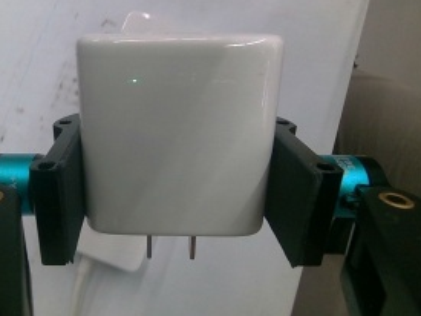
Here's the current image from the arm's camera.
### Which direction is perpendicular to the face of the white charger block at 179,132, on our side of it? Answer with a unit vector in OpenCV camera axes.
(0.15, 0.35, -0.92)

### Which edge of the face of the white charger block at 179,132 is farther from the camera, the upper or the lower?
Lower.

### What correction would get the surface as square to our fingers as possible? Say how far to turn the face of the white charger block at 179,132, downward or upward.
Turn it down by 1°.

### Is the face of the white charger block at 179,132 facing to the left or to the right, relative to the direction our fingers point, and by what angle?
Left by 2°.

